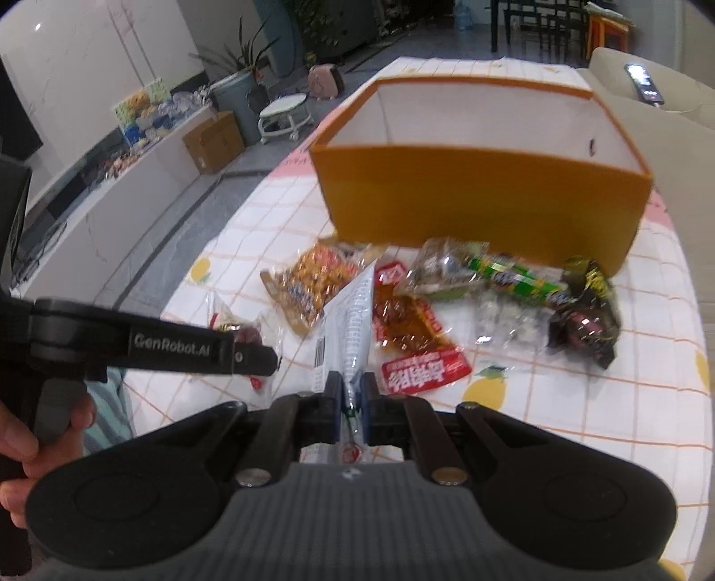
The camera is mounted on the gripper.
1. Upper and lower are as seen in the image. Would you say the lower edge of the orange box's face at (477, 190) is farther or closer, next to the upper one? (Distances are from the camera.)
farther
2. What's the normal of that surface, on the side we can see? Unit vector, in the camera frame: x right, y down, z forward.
(-0.33, 0.77, -0.55)
